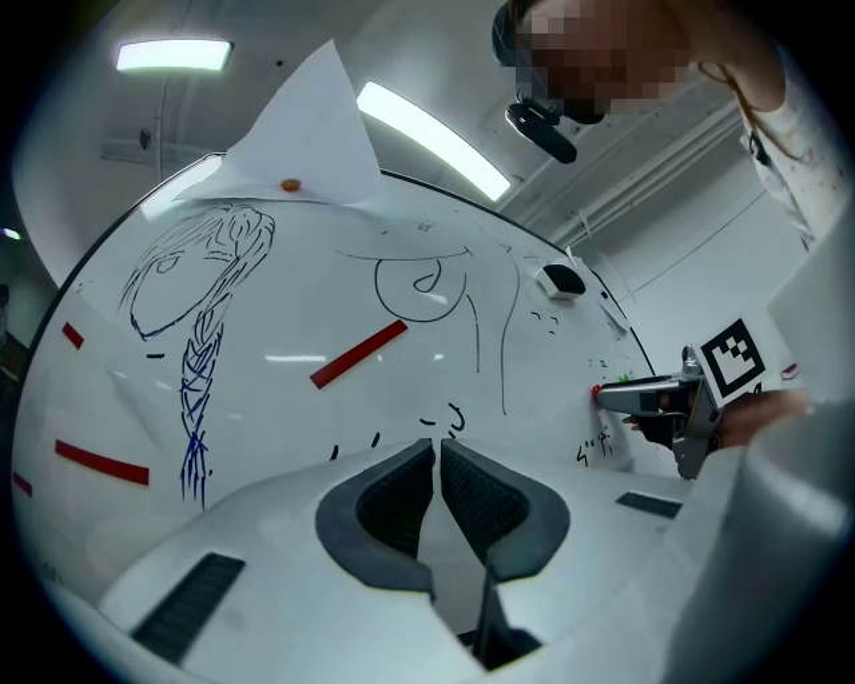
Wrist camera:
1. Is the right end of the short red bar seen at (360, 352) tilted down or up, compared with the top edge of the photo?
Up.
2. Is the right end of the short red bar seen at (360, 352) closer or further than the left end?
Further.
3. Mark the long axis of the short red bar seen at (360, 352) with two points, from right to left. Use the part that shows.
(404, 323) and (314, 383)
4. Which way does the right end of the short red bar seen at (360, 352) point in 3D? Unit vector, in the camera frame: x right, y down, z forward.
[0.62, -0.50, 0.60]
